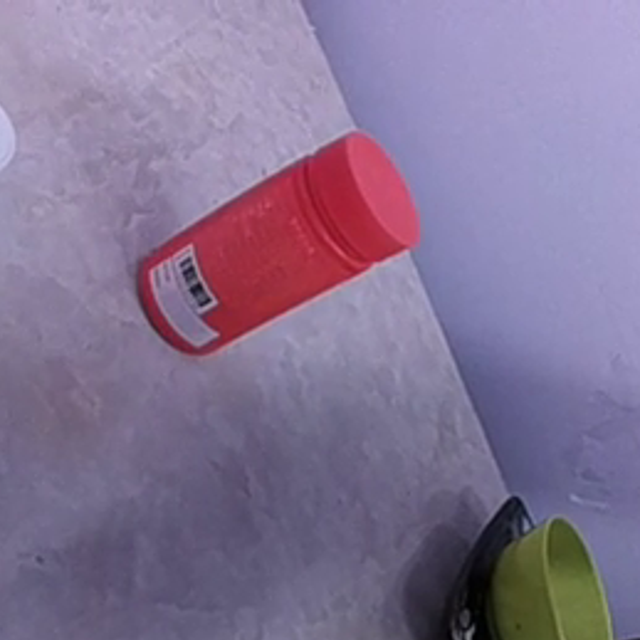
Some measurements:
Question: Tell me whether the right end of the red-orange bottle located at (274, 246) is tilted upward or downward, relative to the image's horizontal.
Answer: Up

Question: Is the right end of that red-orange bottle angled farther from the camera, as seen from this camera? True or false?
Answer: False

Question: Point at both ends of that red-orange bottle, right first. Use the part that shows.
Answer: (401, 177) and (151, 322)

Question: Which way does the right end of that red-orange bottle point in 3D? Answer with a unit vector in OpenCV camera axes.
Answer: [0.80, -0.41, -0.43]

